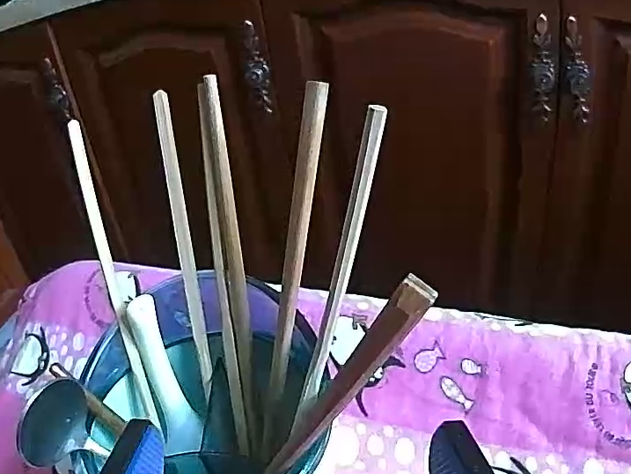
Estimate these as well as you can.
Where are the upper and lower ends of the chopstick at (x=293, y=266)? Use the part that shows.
(x=318, y=81) and (x=267, y=451)
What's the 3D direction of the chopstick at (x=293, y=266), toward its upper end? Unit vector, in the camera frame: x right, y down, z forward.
[0.14, -0.95, -0.28]
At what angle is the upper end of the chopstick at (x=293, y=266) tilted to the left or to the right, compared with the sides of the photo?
Right by 8 degrees.
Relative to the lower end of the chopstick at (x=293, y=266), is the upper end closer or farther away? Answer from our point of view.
Closer.
